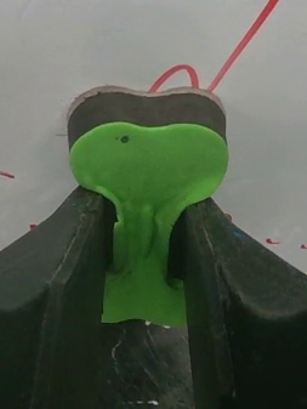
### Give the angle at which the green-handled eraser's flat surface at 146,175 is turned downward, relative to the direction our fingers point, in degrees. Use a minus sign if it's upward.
-19

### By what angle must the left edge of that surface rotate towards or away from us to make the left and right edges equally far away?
turn it towards us by 3 degrees

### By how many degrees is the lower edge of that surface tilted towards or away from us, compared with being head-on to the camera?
away by 36 degrees

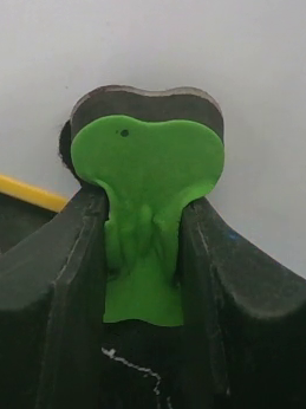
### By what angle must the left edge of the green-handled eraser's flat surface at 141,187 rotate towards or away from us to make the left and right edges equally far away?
turn it away from us by 2 degrees

